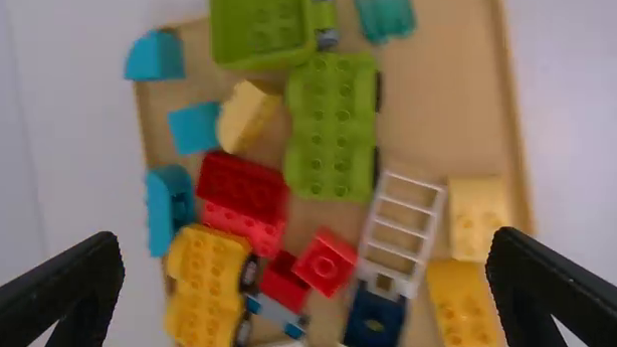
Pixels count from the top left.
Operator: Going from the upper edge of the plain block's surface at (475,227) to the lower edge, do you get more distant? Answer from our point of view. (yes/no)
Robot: yes
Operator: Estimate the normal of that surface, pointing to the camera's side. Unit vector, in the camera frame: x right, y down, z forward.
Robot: (-0.26, 0.19, -0.95)
